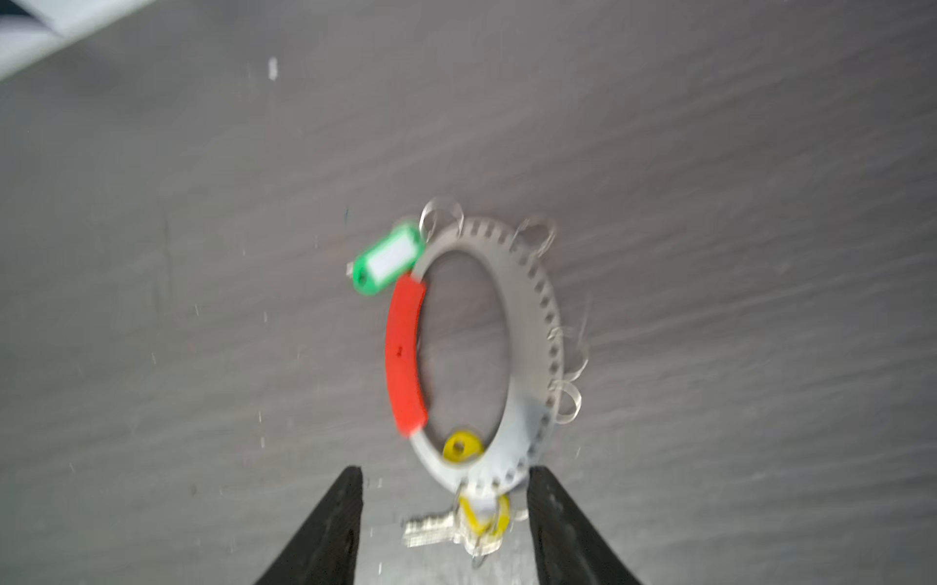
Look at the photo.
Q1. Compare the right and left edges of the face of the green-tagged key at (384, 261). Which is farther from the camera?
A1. left

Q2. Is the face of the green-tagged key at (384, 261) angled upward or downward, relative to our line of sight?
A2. up

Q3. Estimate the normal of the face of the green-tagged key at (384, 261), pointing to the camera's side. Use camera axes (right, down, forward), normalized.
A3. x=-0.15, y=-0.08, z=-0.99

